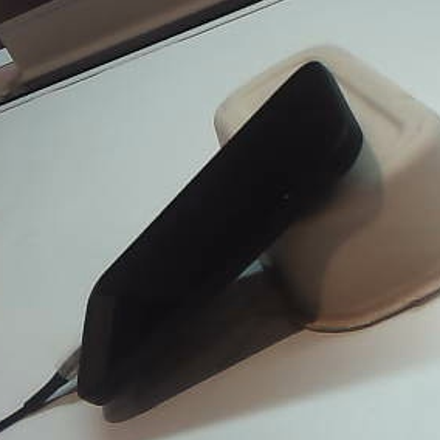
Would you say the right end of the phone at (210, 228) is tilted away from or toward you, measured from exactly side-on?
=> toward me
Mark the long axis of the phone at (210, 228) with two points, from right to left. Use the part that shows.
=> (350, 92) and (58, 376)
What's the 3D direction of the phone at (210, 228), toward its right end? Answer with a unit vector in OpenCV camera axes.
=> (0.64, -0.63, -0.43)
